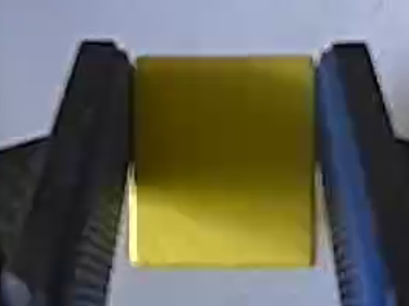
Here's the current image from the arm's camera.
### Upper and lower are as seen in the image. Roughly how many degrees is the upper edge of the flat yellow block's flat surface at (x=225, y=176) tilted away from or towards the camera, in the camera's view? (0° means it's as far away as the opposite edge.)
28 degrees towards

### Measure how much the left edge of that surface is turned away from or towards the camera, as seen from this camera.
2 degrees towards

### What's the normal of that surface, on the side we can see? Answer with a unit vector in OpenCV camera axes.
x=0.01, y=0.45, z=-0.89

